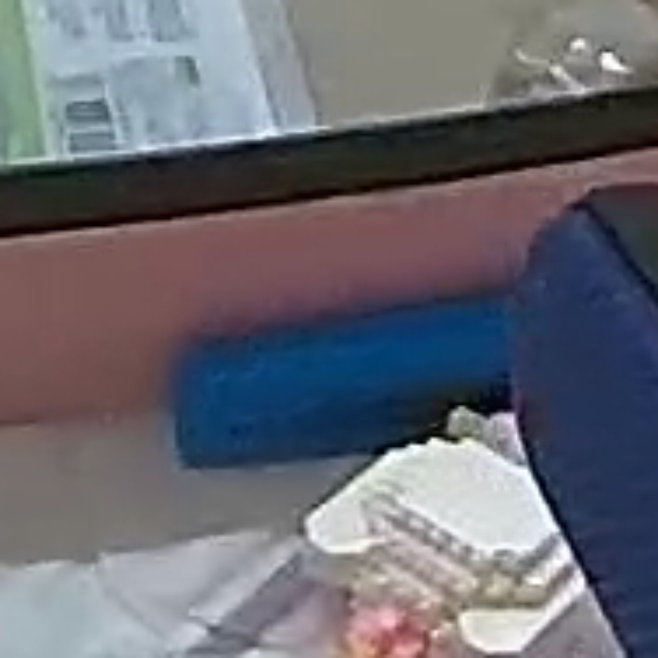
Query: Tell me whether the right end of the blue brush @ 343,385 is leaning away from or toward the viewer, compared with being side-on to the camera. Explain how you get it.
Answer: Ends: right 520,346; left 166,420
Axis, left to right (right, down, forward): [0.97, -0.18, 0.15]
Result: away
